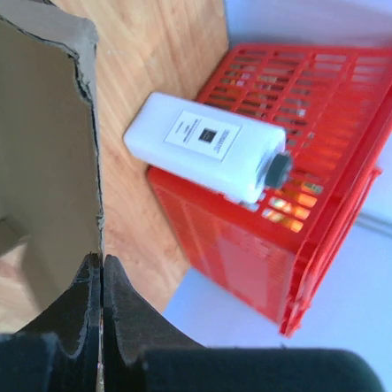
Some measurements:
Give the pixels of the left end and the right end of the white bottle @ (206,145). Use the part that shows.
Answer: (130,117) and (287,175)
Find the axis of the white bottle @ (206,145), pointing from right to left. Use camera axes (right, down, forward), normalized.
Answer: x=-0.85, y=-0.40, z=0.34
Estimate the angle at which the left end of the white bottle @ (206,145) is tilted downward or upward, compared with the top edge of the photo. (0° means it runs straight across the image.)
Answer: up by 20°
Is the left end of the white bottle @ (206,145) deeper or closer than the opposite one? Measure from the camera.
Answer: deeper
